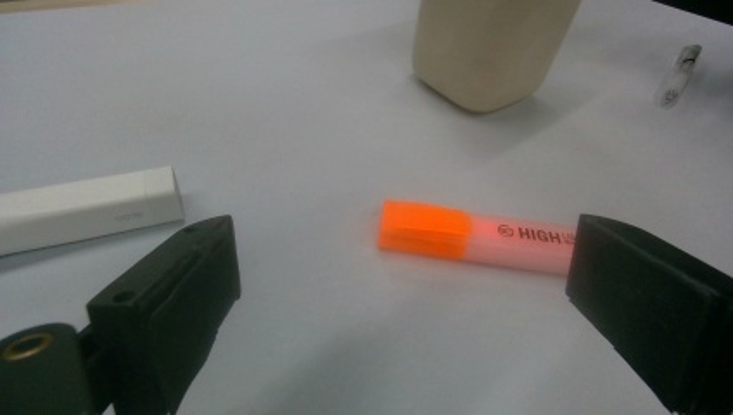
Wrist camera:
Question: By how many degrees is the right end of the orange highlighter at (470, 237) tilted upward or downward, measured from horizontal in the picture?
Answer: Down by 9 deg

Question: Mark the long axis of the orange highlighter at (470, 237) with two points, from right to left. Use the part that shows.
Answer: (572, 253) and (380, 223)

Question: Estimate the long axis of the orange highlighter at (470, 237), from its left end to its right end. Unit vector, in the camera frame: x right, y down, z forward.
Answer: [0.99, 0.15, -0.02]

